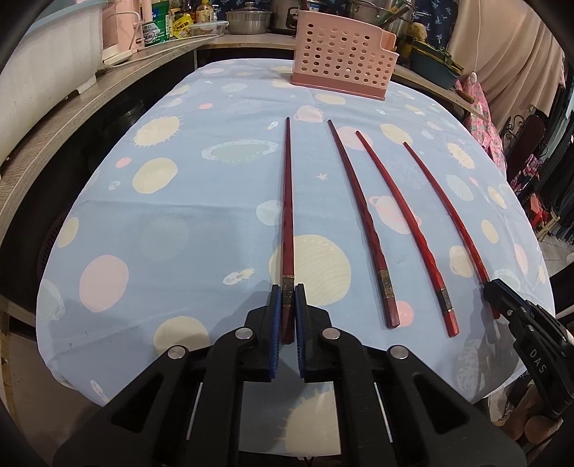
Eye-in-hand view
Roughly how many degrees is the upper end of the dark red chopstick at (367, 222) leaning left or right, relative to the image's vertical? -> left by 18°
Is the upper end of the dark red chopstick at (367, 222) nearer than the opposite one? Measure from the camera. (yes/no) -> no
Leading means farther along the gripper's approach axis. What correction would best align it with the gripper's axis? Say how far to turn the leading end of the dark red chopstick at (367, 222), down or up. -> turn it down by 42°
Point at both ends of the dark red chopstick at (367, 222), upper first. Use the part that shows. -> (328, 120) and (394, 327)
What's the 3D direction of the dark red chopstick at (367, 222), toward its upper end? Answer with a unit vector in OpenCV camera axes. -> (-0.07, -0.84, 0.54)
